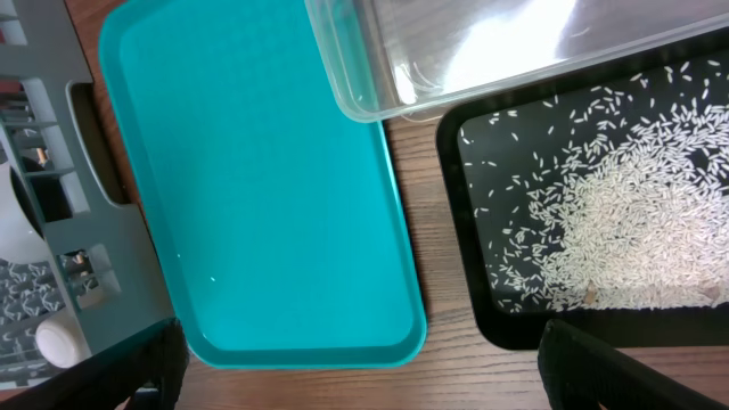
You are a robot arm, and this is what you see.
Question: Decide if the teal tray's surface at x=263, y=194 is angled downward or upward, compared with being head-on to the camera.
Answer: Down

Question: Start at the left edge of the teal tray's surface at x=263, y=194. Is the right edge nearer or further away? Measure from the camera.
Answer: Nearer

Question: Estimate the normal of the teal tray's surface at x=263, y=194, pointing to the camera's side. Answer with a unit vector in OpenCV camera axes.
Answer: [-0.35, 0.18, -0.92]

